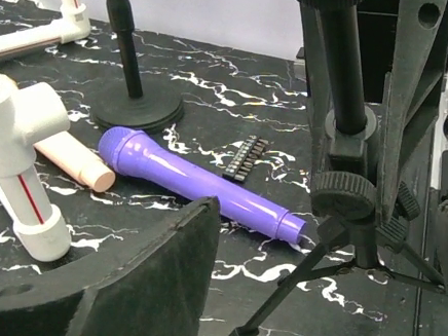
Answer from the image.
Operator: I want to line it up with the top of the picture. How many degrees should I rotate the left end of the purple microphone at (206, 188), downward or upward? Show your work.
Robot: Ends: left (101, 138); right (302, 233)
Result: turn it 25 deg down
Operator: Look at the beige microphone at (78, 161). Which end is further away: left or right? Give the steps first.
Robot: Ends: right (109, 187); left (45, 135)
Axis, left to right (right, down, forward): [0.72, 0.52, -0.46]
Result: left
